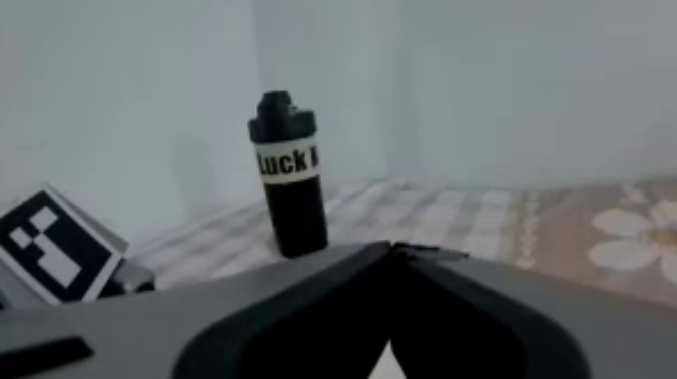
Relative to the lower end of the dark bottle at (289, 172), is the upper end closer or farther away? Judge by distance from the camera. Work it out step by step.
Ends: upper (276, 91); lower (306, 255)
Axis, lower to upper (right, down, forward): [-0.15, -0.92, -0.37]
Result: closer
